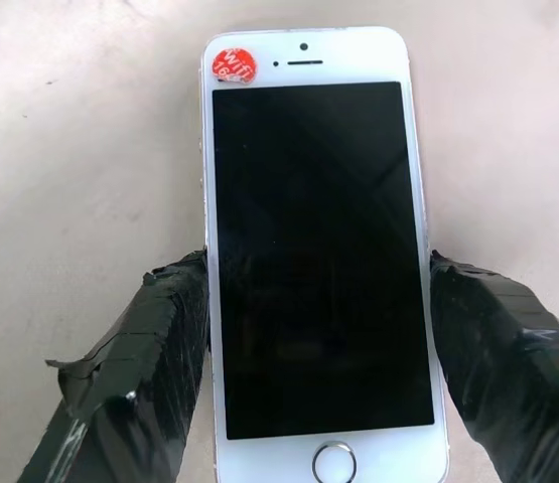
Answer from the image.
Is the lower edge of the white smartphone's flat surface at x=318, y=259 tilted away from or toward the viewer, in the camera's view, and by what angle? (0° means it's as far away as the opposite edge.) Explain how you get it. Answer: Normal (right, down, forward): (0.02, -0.16, -0.99)
Result: 7 degrees toward
